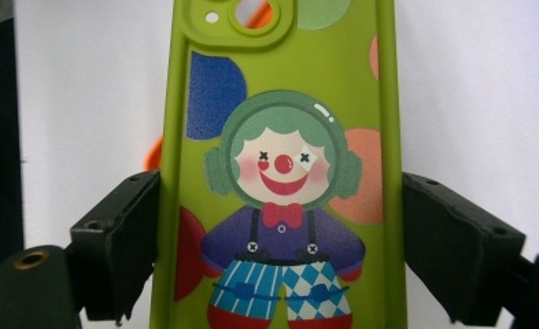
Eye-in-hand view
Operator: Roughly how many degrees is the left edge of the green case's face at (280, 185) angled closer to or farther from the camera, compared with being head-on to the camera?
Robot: 6 degrees closer
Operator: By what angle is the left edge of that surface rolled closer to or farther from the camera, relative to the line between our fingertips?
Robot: 1 degree farther
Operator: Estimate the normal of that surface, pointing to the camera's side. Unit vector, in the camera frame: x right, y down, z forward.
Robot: x=0.07, y=-0.16, z=-0.98
